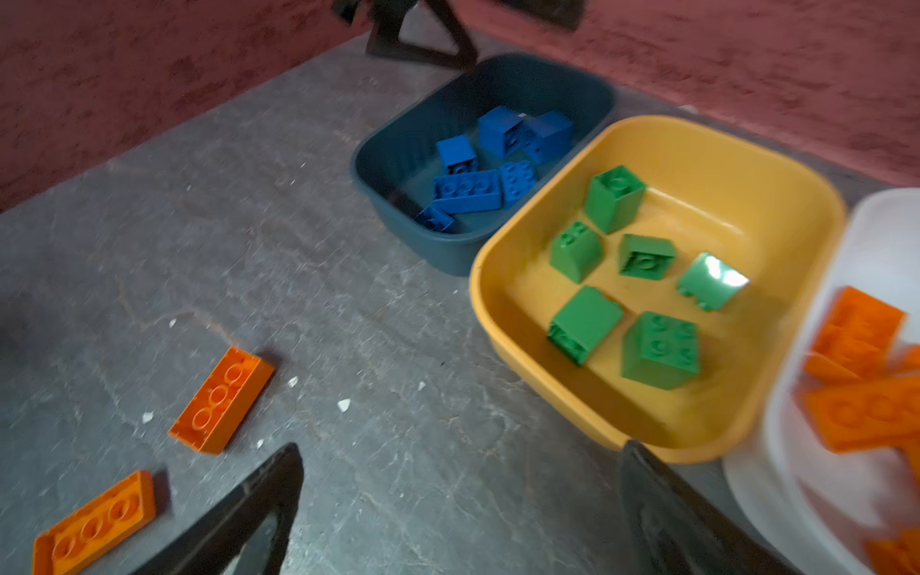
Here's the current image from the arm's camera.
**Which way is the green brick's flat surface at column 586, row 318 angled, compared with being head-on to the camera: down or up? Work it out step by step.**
Normal (right, down, forward): x=-0.10, y=-0.54, z=-0.84
Result: up

